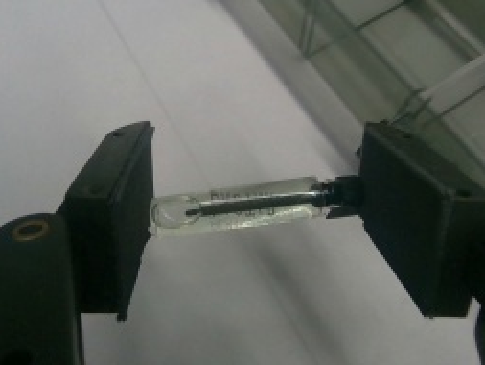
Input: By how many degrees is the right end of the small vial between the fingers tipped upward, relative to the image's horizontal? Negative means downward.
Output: 7
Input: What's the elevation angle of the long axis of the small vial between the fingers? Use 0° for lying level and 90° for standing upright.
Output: 1 deg.
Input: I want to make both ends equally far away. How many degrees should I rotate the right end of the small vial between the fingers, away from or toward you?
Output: Turn it toward me by 1 deg.
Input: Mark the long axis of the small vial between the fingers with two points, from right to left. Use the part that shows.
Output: (329, 197) and (149, 219)
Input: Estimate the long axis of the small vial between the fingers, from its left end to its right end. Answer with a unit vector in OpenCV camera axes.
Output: [0.99, -0.12, 0.04]
